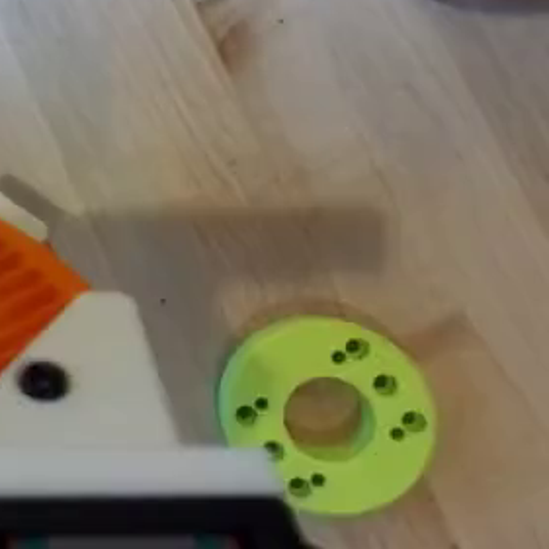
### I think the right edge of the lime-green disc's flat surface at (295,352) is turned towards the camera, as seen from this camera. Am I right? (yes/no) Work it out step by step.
Normal (right, down, forward): [0.21, 0.08, -0.98]
Result: no

